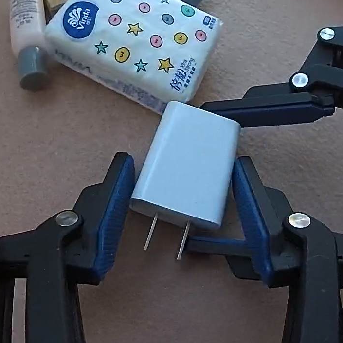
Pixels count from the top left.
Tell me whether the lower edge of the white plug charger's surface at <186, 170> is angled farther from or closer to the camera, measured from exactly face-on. closer
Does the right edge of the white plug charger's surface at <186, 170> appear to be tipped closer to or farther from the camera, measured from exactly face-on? farther
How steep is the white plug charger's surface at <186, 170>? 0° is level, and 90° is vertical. 3 deg
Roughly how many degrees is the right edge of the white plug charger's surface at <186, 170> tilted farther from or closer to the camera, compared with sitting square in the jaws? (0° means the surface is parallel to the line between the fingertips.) farther by 9 deg
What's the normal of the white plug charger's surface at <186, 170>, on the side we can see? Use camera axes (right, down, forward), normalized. [0.14, -0.29, -0.95]
